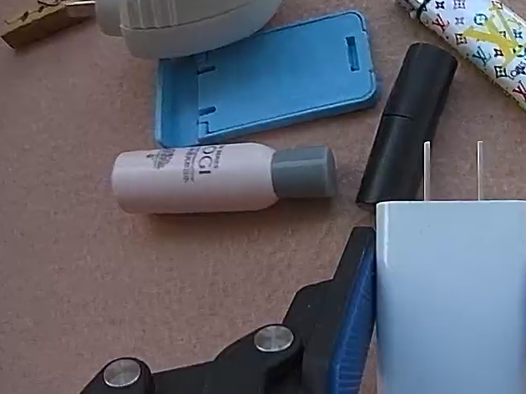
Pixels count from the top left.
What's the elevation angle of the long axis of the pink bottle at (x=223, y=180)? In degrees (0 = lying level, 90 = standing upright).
5 deg
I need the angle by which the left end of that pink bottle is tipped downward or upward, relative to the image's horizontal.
Down by 3 deg
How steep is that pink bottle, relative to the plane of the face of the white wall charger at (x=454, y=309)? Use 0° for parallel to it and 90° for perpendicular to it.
5 deg
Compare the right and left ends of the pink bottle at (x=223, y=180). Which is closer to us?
Right
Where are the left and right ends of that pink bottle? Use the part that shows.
(x=110, y=185) and (x=336, y=172)
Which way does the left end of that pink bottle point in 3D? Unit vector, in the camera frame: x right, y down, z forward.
x=-0.97, y=0.07, z=0.25
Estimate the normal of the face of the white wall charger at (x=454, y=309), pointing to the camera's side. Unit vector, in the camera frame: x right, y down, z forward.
x=-0.35, y=-0.18, z=-0.92
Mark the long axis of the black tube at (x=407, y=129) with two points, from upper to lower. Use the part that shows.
(x=437, y=45) and (x=377, y=213)
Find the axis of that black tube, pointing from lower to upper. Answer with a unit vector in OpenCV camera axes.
x=0.37, y=-0.93, z=0.07
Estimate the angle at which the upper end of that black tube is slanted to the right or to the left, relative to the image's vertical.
Right by 20 deg
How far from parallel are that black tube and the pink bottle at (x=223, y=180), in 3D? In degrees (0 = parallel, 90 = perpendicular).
66 deg
